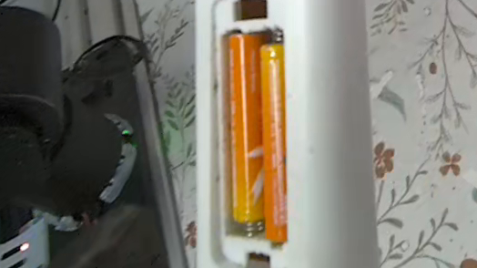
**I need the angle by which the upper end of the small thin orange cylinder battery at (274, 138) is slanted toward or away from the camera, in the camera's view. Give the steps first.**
Ends: upper (272, 40); lower (276, 244)
Axis, lower to upper (right, down, forward): [-0.07, -0.98, -0.16]
Result: 10° toward

